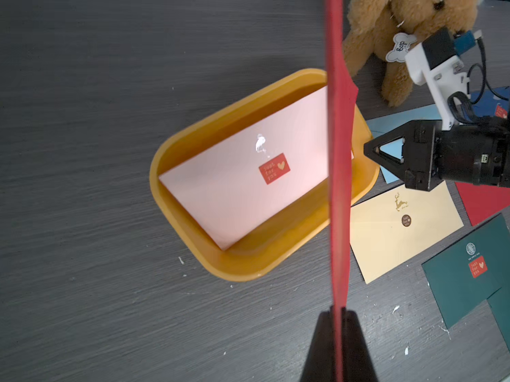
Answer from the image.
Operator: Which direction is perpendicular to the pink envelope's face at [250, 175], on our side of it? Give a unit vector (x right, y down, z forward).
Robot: (0.26, 0.22, -0.94)
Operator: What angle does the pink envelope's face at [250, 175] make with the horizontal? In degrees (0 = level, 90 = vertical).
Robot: 29 deg
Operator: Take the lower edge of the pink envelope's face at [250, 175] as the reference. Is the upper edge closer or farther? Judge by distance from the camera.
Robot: closer
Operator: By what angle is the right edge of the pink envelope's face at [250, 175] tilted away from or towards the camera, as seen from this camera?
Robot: 14 deg away
